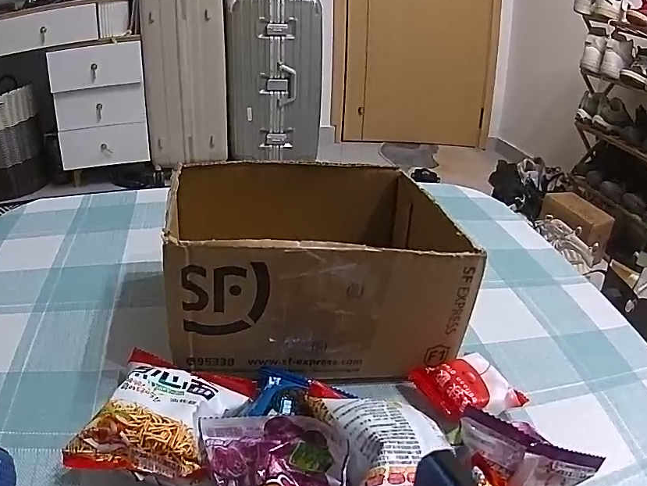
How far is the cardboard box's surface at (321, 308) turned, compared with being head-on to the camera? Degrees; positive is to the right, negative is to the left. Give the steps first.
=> Normal (right, down, forward): (0.14, 0.41, -0.90)
Result: 9
